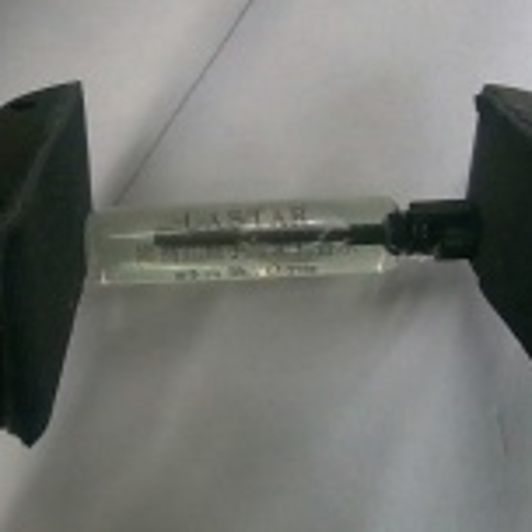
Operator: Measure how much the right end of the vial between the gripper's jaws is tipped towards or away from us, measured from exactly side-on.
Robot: 2° towards
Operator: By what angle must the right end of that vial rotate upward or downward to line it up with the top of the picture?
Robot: Turn it 3° down
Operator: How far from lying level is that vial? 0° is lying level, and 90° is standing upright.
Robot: 4°
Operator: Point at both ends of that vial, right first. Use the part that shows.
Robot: <398, 235> and <88, 250>
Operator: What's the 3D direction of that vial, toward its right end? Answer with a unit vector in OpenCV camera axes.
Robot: [1.00, -0.05, 0.00]
